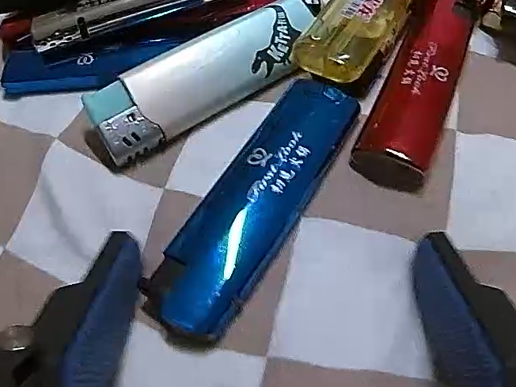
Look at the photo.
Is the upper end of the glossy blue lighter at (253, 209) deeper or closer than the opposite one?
deeper
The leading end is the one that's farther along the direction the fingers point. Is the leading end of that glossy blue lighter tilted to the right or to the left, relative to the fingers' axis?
right
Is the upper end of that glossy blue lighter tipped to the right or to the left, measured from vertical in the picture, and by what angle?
right by 35 deg
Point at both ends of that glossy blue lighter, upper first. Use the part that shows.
(337, 87) and (167, 330)
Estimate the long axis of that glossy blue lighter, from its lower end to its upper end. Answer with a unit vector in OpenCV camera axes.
x=0.52, y=-0.74, z=0.43
